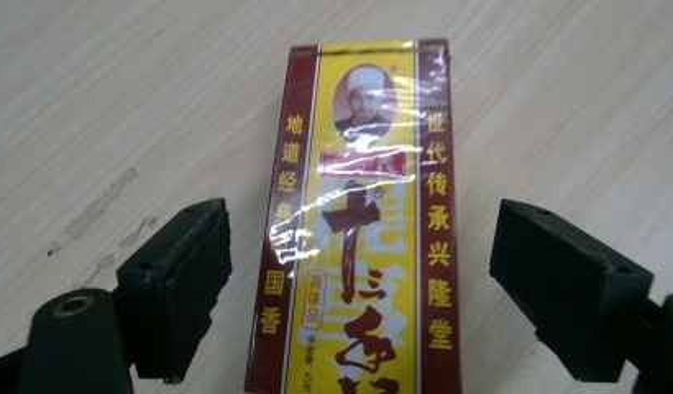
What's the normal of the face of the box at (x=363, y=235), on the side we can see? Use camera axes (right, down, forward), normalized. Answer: x=-0.14, y=-0.30, z=-0.94
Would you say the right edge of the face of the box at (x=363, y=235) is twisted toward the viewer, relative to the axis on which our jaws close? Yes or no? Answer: Yes
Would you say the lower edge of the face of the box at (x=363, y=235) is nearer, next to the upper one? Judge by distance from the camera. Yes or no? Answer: Yes
